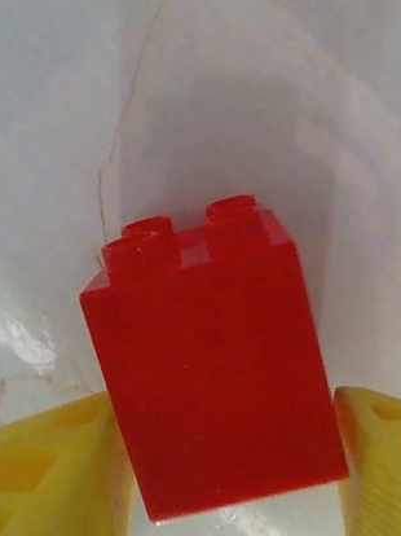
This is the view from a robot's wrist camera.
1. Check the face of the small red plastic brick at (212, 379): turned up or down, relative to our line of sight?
down
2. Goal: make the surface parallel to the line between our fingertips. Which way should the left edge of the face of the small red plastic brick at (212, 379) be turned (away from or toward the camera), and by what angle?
turn it away from the camera by 2 deg
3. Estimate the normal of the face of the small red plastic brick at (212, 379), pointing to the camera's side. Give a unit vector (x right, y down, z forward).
(-0.03, 0.24, -0.97)
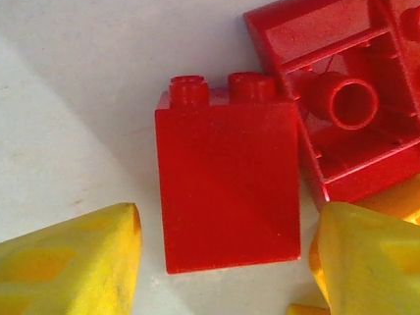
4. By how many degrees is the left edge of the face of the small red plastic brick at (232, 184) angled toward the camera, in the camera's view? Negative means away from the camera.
7
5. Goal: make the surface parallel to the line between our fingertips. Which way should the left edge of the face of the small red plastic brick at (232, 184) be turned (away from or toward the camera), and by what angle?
turn it away from the camera by 6 deg
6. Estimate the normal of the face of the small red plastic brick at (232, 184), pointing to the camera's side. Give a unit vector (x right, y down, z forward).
(0.06, 0.27, -0.96)
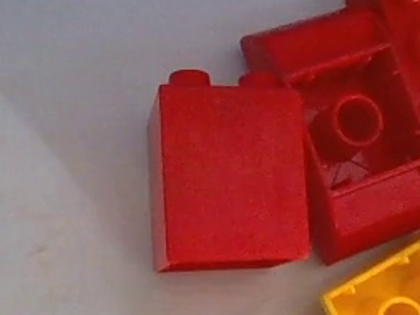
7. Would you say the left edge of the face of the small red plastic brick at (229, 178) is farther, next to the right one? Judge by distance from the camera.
no
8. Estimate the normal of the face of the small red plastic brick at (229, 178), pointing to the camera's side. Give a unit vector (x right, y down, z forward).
(0.17, -0.23, -0.96)
